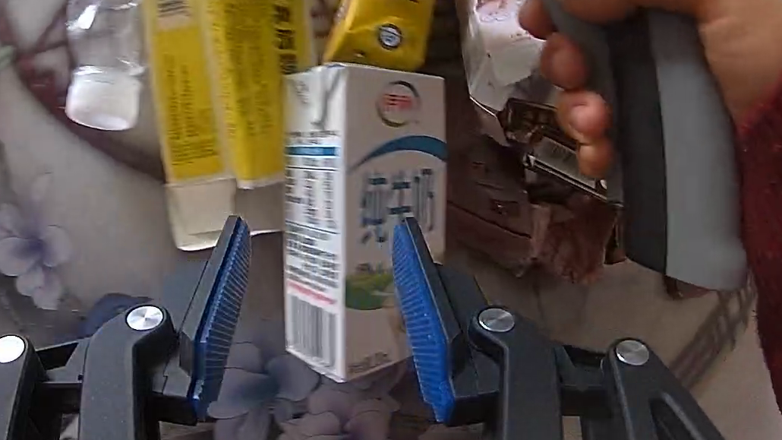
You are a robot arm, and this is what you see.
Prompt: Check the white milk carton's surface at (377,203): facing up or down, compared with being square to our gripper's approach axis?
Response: up

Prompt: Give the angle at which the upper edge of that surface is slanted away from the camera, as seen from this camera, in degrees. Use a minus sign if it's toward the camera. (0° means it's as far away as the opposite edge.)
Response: -6

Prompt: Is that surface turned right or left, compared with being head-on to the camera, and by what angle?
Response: 40 deg right

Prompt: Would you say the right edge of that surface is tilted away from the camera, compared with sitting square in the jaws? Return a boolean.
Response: true

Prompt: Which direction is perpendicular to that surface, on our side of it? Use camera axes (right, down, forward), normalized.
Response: x=0.66, y=0.11, z=-0.74

